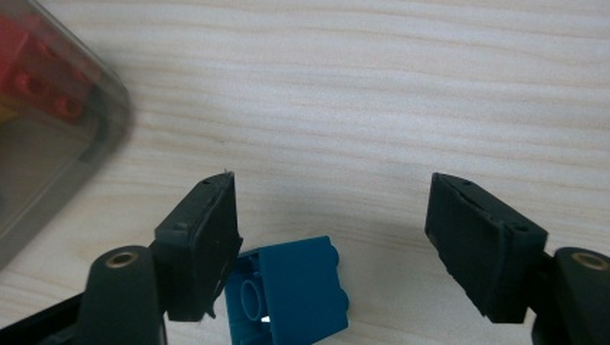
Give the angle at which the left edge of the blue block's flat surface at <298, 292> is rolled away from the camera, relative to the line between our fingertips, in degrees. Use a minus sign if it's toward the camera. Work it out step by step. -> Normal (right, down, forward): (0.56, -0.28, -0.78)
Line between the fingertips: (1.00, 0.01, 0.01)
Result: -34
